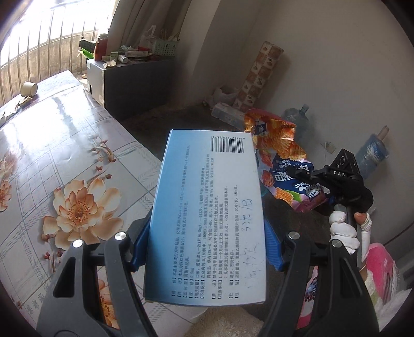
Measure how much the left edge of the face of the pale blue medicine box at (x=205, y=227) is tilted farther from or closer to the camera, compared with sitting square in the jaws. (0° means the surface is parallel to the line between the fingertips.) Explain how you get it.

Normal (right, down, forward): (0.01, -0.61, -0.80)
Line between the fingertips: (1.00, 0.01, 0.00)
Result: 0 degrees

